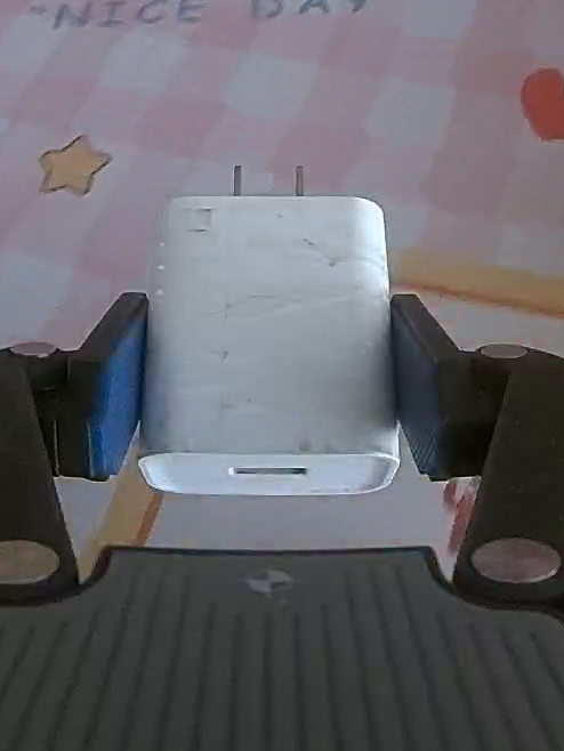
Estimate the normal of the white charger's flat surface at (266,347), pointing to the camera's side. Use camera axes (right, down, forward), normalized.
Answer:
(0.04, -0.35, -0.94)
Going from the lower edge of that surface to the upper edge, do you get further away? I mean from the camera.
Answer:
Yep
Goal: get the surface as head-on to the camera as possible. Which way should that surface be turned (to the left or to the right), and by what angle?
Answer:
Turn it left by 2°
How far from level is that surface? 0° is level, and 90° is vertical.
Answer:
7°
